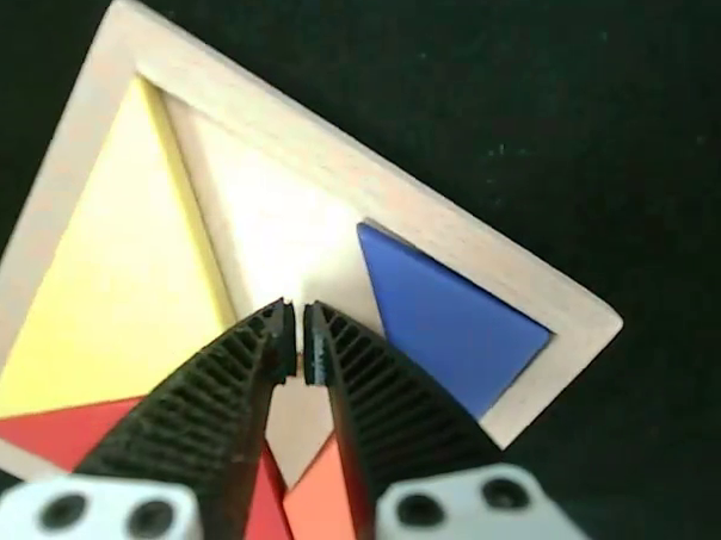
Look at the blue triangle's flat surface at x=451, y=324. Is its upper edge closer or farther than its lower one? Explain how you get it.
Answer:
Normal (right, down, forward): x=0.00, y=0.41, z=-0.91
Result: Closer.
